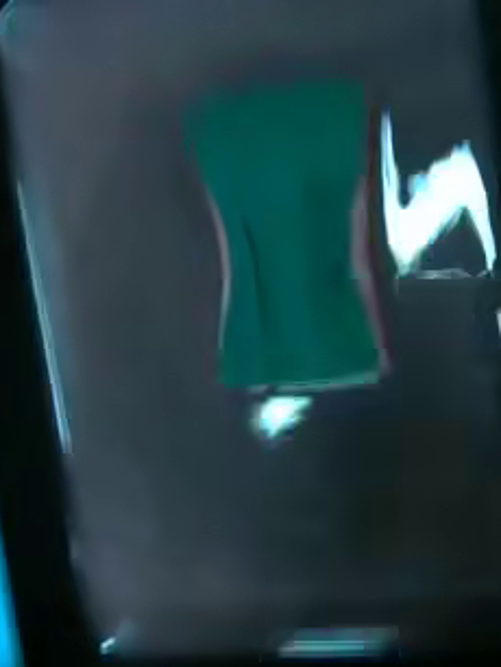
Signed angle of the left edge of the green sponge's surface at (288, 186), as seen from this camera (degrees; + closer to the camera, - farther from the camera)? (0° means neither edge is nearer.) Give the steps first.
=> Normal (right, down, forward): (-0.19, 0.06, -0.98)
Result: -8
